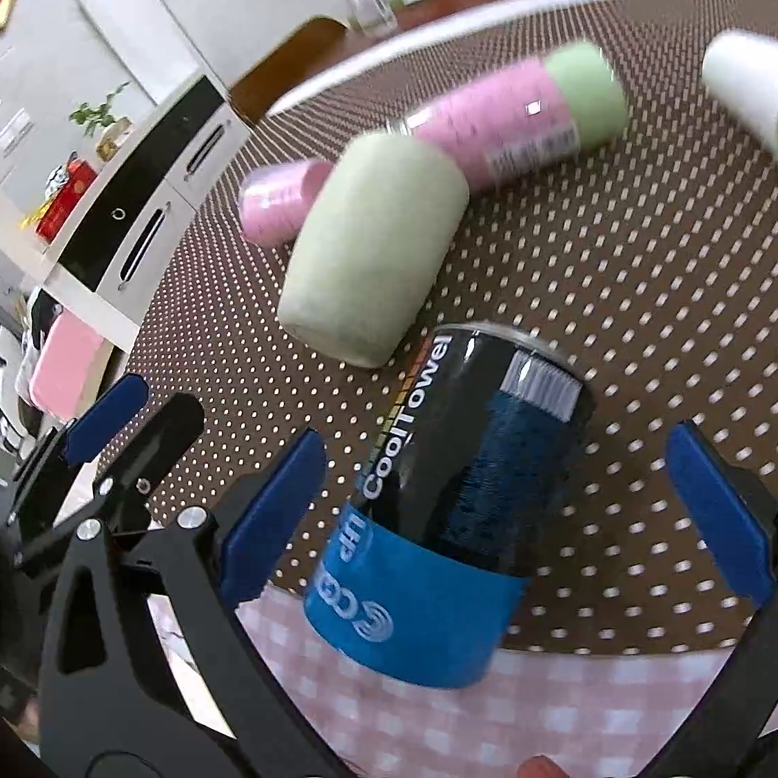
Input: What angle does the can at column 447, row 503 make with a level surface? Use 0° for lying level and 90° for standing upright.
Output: 2 degrees
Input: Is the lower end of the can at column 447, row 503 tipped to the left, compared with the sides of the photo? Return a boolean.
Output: true
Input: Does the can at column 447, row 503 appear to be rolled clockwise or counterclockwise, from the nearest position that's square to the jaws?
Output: clockwise
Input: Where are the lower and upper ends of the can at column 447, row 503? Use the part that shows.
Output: column 370, row 667 and column 522, row 332
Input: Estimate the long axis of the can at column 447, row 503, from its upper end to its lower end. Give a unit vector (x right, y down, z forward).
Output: [-0.45, 0.88, -0.16]
